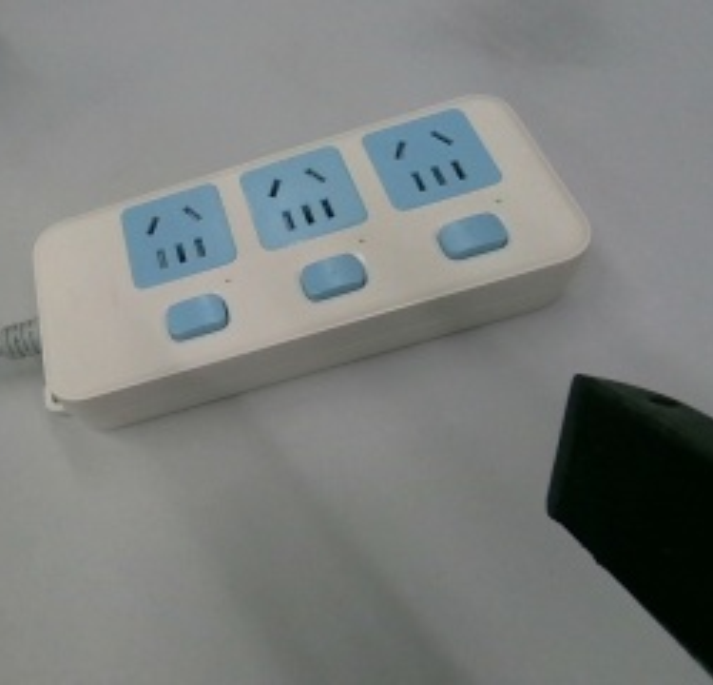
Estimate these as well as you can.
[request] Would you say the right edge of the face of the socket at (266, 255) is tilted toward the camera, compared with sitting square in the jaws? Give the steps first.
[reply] Normal (right, down, forward): x=0.03, y=-0.44, z=-0.90
Line between the fingertips: x=0.96, y=0.01, z=0.27
Result: Yes.
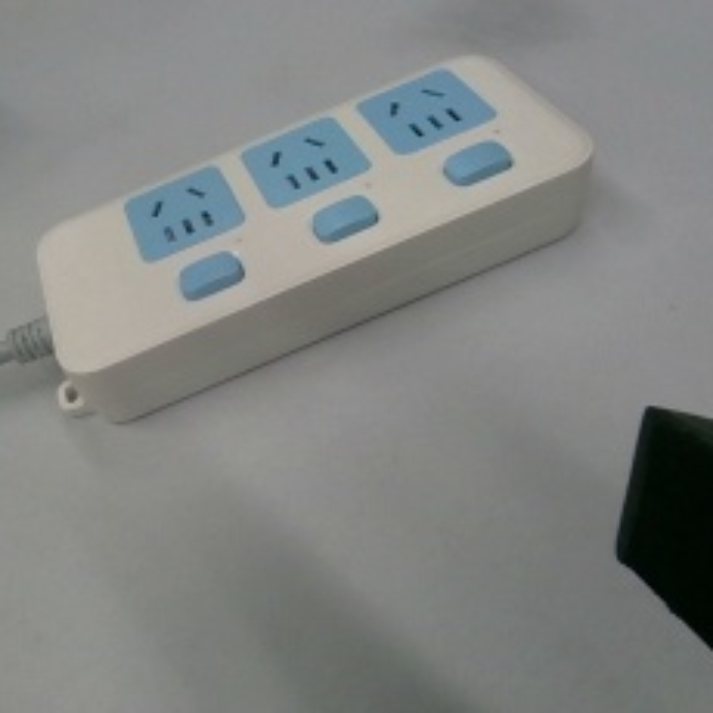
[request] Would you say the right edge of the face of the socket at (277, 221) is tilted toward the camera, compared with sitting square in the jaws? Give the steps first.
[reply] Normal (right, down, forward): x=-0.10, y=-0.58, z=-0.81
Line between the fingertips: x=0.98, y=0.01, z=0.19
Result: Yes.
